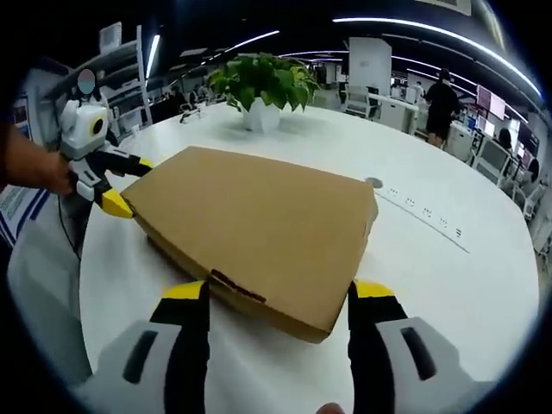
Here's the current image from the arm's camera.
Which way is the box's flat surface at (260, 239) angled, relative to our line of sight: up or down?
Up.

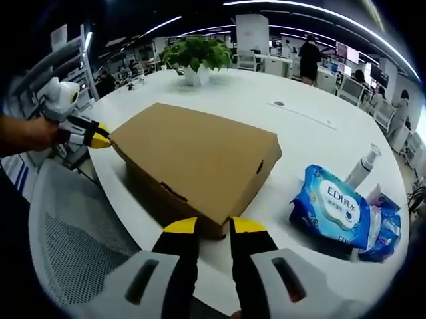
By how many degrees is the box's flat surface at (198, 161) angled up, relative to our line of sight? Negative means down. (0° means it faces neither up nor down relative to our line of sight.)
42

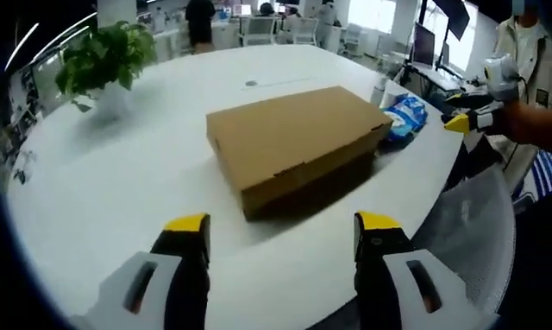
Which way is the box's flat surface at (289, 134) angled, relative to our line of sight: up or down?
Up.

